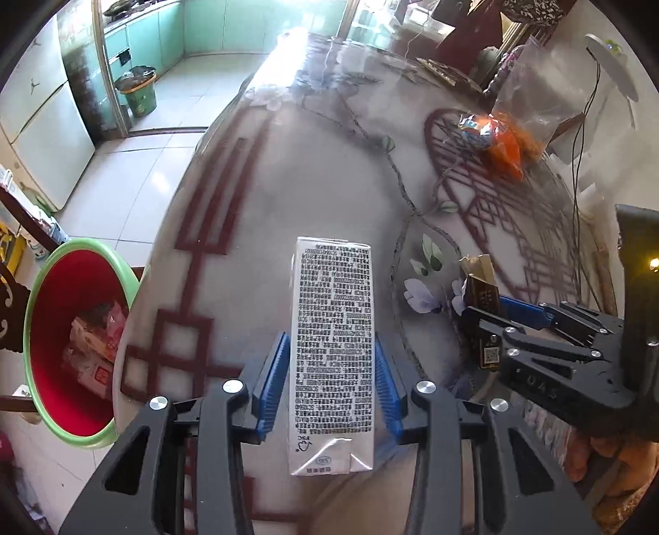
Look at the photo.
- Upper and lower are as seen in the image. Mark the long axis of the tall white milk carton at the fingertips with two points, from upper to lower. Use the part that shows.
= (331, 236) and (331, 477)
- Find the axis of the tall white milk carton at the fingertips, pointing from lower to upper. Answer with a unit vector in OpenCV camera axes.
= [0.00, -0.93, 0.37]
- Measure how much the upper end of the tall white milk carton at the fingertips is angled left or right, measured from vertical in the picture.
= 0 degrees
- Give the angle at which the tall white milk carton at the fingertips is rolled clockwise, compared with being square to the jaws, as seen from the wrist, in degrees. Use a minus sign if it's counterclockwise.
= 0
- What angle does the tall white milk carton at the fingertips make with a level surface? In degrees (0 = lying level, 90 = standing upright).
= 1 degree
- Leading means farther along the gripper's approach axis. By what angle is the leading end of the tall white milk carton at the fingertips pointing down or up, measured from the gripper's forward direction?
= 55 degrees up
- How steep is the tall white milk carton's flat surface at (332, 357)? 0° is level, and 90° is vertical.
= 6 degrees
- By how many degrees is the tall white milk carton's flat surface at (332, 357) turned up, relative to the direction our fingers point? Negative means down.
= 35
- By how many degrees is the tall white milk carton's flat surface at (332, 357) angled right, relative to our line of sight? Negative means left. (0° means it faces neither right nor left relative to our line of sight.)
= 7
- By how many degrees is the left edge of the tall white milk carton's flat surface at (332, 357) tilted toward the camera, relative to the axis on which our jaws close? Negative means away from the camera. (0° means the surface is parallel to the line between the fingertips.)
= 6
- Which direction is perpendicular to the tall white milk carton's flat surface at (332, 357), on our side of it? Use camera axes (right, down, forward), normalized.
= [0.11, -0.37, -0.92]
